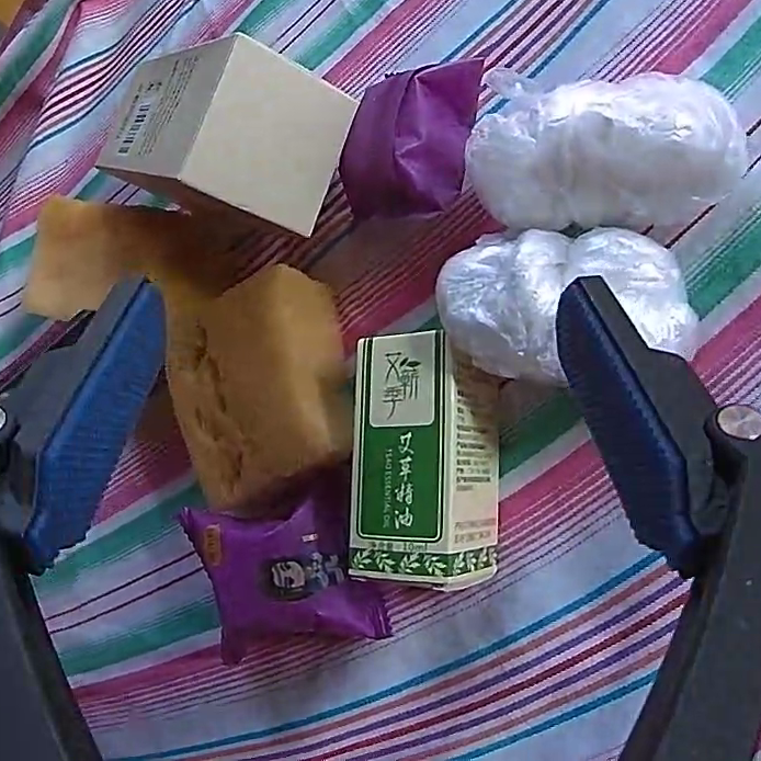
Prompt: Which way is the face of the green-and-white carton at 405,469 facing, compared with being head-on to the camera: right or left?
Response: left

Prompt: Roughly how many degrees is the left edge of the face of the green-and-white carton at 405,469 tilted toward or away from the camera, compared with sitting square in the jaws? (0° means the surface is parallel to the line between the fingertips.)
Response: 34° away from the camera

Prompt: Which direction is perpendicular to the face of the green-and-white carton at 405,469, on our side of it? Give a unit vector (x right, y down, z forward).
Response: [-0.53, -0.14, -0.84]

